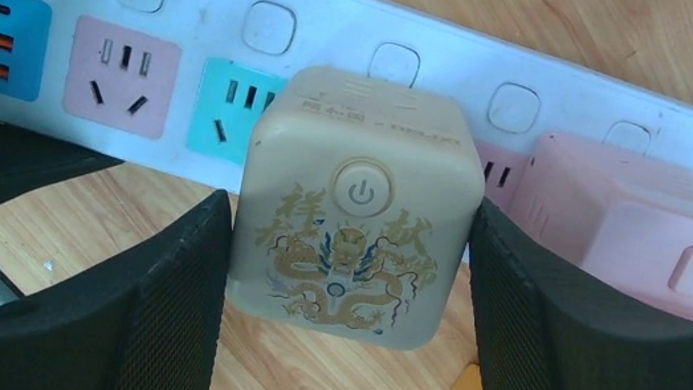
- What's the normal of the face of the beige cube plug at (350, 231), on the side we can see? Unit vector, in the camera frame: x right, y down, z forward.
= (-0.02, 0.35, -0.94)
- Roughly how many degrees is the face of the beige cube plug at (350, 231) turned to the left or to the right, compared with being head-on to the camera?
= left by 1 degree
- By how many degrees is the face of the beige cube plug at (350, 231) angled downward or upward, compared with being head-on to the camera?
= down by 24 degrees
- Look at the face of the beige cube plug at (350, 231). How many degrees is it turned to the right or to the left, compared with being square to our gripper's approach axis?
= right by 2 degrees
